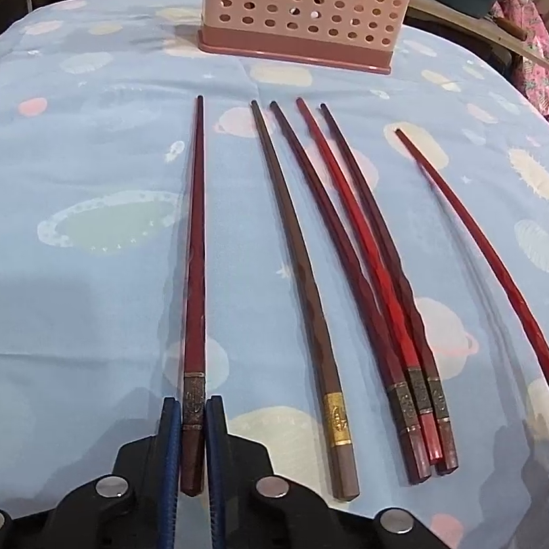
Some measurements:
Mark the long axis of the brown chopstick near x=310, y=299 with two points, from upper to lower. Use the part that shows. x=252, y=101 and x=347, y=502
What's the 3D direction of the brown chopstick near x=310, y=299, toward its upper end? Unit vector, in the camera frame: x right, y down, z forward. [-0.16, -0.80, 0.57]
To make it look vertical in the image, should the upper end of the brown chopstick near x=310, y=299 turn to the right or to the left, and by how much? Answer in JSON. {"turn": "right", "degrees": 13}
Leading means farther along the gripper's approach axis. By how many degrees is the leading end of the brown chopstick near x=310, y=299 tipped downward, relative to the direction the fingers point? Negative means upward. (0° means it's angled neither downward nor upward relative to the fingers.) -42
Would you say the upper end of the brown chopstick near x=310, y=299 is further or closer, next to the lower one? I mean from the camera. Further.
